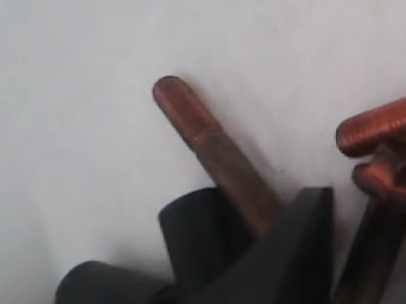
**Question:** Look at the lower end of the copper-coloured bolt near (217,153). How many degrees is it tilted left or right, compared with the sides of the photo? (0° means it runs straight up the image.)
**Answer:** Right by 37°

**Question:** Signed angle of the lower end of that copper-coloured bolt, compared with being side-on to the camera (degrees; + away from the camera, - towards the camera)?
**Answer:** -36

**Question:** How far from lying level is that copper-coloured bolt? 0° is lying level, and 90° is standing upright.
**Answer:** 2°

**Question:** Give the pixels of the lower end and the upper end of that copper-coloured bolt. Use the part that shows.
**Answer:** (271,225) and (161,78)

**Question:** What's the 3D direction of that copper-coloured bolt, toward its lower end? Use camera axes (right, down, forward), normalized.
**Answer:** (0.47, 0.66, -0.58)

